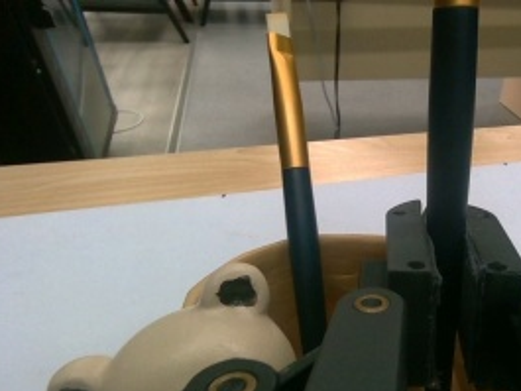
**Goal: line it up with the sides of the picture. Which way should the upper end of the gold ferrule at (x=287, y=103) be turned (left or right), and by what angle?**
Turn it 7° right.

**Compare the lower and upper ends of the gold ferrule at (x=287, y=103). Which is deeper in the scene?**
Upper.

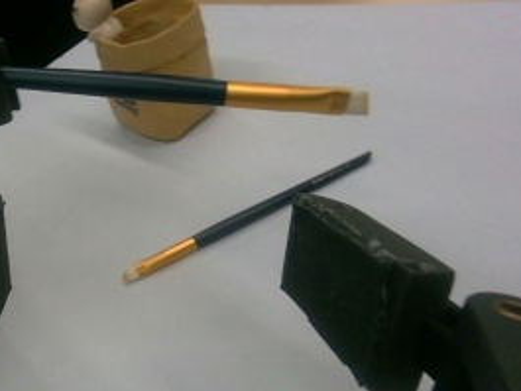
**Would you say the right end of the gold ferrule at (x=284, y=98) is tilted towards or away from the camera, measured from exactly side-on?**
Away.

